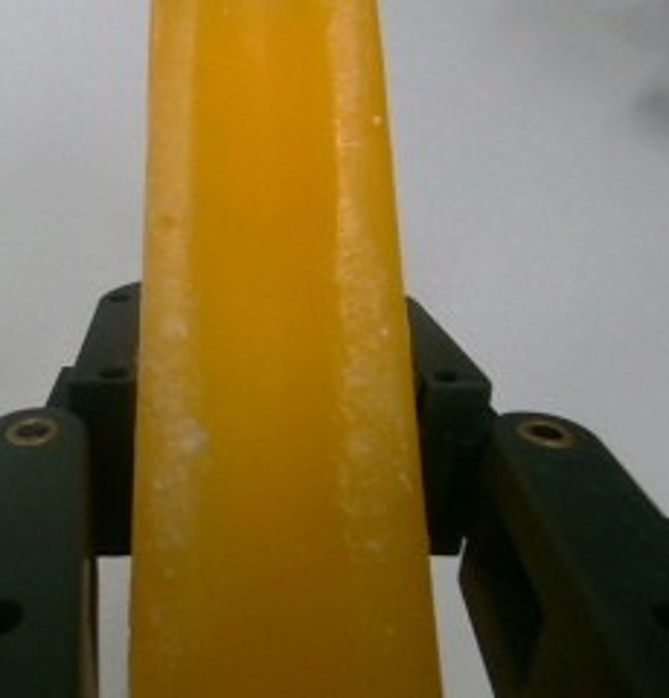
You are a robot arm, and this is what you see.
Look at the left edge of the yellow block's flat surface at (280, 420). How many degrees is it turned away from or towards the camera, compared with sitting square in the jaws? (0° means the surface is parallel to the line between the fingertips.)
Away from the camera by 2 deg
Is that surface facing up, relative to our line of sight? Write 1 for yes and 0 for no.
1
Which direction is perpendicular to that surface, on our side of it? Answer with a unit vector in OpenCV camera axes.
[0.15, -0.29, -0.95]
